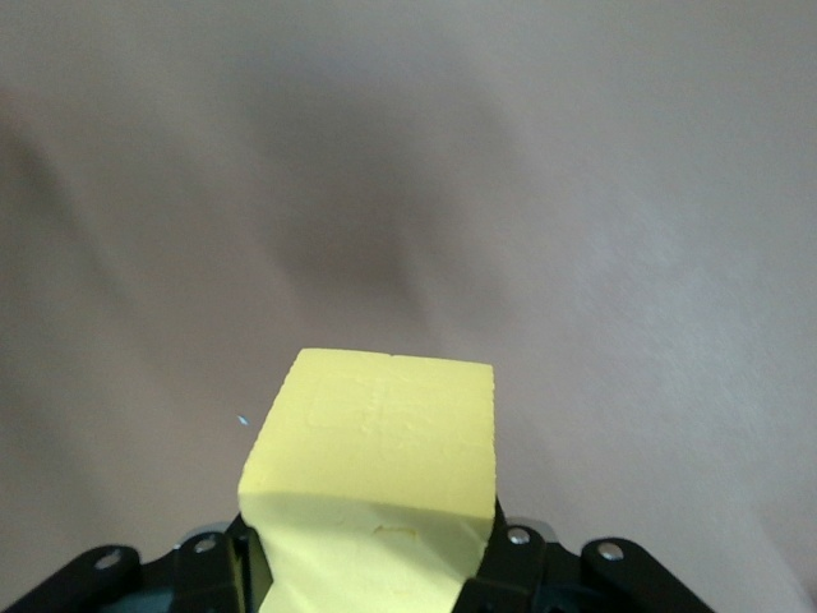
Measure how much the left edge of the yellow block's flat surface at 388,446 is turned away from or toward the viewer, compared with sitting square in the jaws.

2 degrees toward

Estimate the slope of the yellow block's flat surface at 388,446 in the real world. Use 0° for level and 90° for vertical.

71 degrees

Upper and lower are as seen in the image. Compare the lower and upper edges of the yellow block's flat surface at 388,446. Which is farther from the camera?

Upper

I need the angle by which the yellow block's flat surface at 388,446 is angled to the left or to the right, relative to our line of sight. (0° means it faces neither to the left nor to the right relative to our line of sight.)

0 degrees

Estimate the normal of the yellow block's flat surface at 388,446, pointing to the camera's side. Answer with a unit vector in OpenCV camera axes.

[0.02, -0.84, -0.54]

